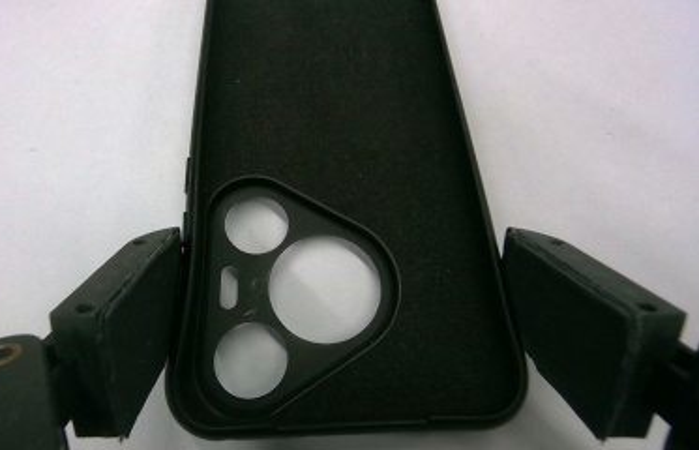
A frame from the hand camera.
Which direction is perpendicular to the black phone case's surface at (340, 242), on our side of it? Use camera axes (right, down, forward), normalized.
[0.07, -0.38, -0.92]

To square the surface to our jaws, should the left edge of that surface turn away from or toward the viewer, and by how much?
Turn it 2 degrees toward the viewer

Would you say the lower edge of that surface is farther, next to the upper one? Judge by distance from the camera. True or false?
False

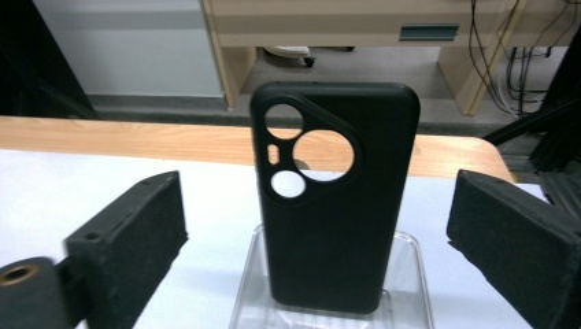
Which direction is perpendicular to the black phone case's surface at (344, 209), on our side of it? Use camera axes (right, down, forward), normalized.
[-0.12, 0.53, -0.84]

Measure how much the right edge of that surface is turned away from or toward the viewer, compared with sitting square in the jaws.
7 degrees toward

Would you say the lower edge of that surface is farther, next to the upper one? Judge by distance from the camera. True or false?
True

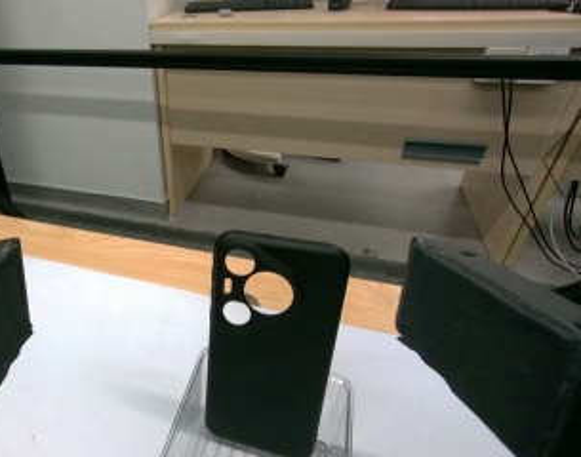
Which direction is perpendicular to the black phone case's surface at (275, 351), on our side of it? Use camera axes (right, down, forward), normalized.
[-0.07, 0.37, -0.93]

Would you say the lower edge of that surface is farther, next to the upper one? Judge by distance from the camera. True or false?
True

